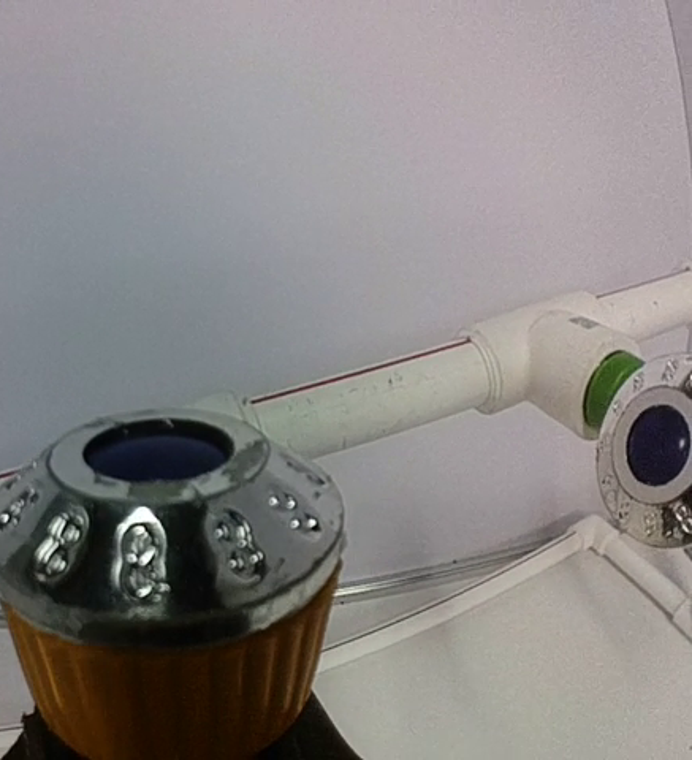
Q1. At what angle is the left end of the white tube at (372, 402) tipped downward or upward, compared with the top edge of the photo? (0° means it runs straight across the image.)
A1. 16 degrees downward.

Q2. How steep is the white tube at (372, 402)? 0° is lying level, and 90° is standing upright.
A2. 1 degree.

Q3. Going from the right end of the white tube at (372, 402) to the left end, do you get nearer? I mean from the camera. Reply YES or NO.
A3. YES

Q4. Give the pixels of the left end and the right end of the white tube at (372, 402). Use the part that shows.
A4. (257, 434) and (487, 368)

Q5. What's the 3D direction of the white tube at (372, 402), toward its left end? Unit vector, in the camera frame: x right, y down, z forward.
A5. [-0.93, 0.25, -0.28]

